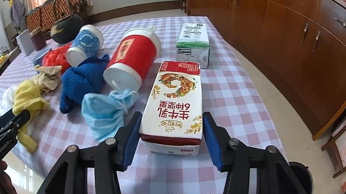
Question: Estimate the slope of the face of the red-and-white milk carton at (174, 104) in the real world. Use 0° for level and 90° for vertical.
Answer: 2°.

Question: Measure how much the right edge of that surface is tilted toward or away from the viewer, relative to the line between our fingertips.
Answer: 3° toward.

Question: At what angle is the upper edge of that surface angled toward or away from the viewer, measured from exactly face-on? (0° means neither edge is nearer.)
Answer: 40° away.

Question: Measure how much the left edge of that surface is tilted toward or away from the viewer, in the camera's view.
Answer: 2° away.

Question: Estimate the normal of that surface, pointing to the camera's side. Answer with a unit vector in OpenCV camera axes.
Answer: x=-0.03, y=-0.69, z=-0.73

